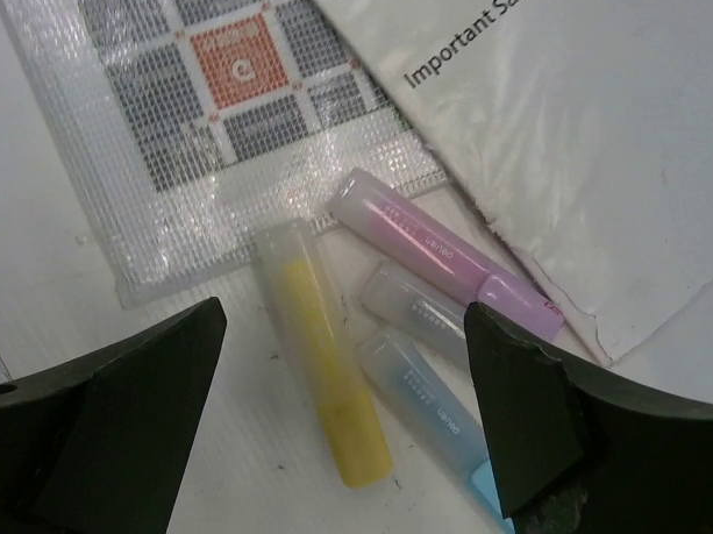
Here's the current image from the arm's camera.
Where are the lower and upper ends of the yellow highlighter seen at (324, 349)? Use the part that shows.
(373, 482) and (279, 225)
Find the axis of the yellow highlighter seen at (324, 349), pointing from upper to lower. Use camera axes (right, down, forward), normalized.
[0.34, 0.94, -0.01]
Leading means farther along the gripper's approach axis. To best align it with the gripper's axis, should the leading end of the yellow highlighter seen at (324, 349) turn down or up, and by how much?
turn it 38 degrees down
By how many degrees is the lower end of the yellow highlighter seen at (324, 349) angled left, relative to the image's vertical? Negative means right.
-20
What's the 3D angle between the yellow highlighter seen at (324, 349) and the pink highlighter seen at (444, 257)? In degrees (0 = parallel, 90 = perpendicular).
37 degrees
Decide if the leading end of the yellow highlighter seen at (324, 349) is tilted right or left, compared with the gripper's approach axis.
left
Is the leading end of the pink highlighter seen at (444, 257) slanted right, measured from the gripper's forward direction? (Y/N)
N
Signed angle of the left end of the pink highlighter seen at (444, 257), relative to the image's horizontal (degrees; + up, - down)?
33
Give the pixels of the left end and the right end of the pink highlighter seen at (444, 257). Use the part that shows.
(338, 187) and (558, 332)
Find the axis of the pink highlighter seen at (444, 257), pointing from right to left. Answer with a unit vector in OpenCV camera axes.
[-0.84, -0.54, -0.06]
